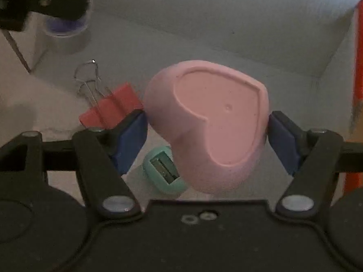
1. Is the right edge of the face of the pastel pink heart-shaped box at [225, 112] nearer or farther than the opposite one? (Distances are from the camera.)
farther
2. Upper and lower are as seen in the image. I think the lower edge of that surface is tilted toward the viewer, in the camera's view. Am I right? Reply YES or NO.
YES
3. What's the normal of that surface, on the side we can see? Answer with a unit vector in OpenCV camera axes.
x=0.17, y=-0.20, z=-0.96
